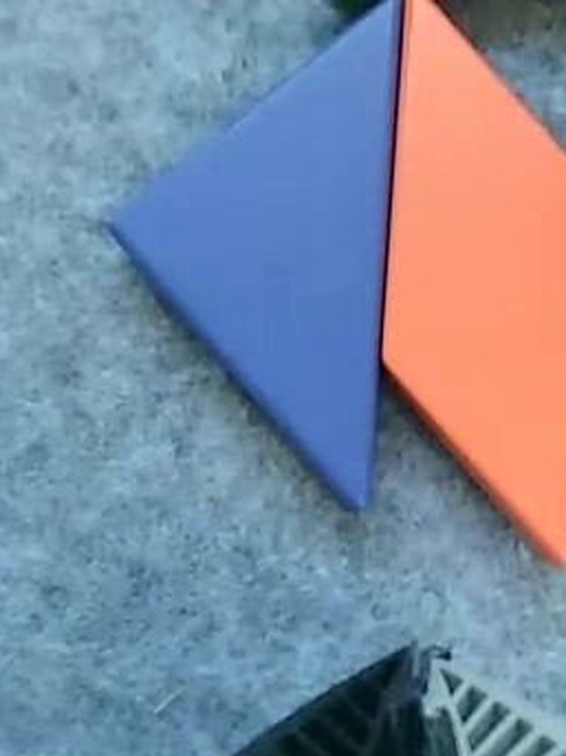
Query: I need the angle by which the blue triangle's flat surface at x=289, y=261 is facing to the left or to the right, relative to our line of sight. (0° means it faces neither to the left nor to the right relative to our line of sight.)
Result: 5 degrees to the left
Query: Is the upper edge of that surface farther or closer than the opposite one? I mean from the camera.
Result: farther
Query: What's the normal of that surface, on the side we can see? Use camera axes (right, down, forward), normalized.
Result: (-0.10, -0.19, -0.98)
